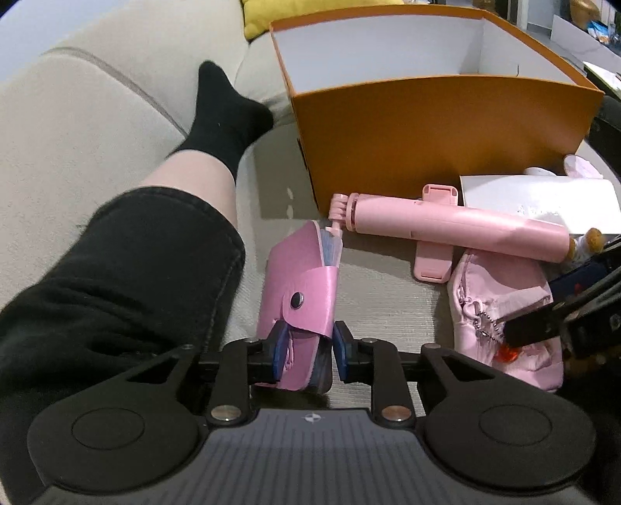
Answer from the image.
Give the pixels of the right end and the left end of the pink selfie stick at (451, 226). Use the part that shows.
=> (569, 249) and (329, 209)
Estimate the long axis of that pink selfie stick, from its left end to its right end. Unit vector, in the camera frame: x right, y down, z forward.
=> (0.91, 0.15, -0.40)
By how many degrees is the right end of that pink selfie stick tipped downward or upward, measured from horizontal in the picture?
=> 9 degrees downward
